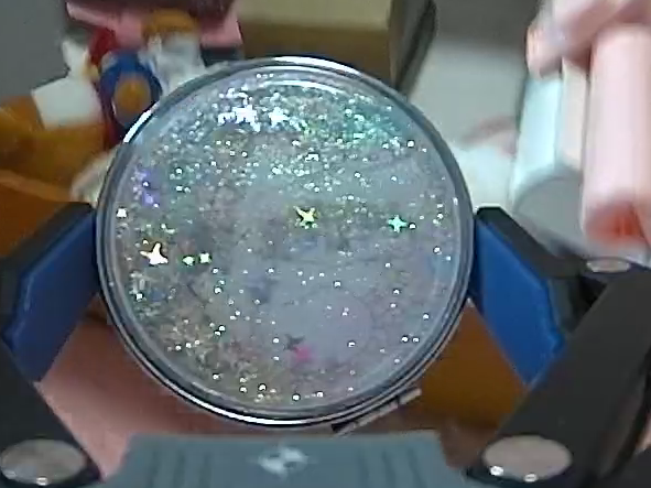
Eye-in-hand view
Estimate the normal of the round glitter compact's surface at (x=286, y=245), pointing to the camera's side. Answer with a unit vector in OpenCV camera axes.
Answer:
(0.04, -0.21, -0.98)
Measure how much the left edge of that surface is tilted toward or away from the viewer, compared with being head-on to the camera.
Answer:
0 degrees.
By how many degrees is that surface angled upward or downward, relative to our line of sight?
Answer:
12 degrees up.
